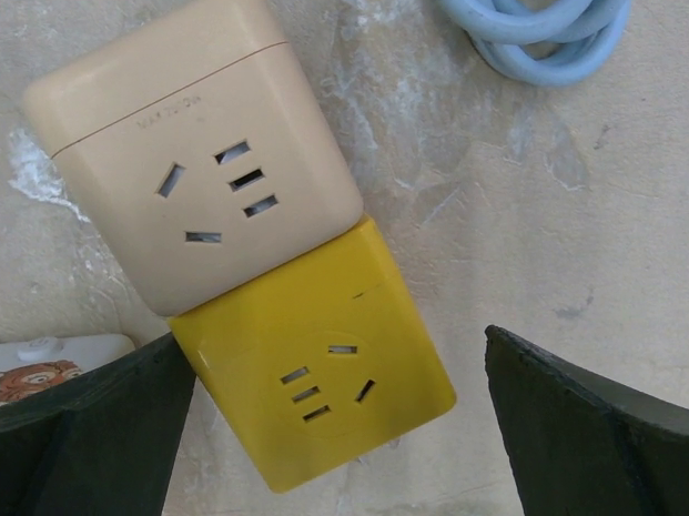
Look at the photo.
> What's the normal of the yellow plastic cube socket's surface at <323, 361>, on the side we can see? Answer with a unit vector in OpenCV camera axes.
[0.10, 0.27, -0.96]
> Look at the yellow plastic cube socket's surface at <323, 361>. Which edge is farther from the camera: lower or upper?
lower
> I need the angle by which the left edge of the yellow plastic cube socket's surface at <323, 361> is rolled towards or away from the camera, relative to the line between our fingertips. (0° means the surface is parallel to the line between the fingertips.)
6° towards
